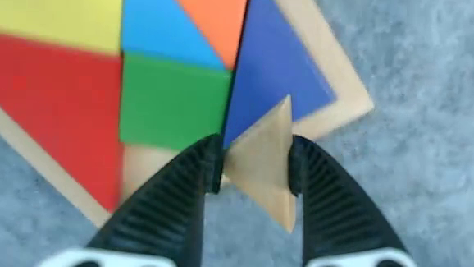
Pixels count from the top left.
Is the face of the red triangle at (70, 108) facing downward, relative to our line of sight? Yes
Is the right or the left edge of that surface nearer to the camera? The right edge
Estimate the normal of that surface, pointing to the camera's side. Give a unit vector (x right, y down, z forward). [-0.12, 0.53, -0.84]
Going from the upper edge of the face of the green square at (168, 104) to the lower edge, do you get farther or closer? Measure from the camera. Farther
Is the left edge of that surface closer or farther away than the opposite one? Farther away
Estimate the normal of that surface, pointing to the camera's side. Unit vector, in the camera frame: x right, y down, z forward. [-0.11, 0.53, -0.84]
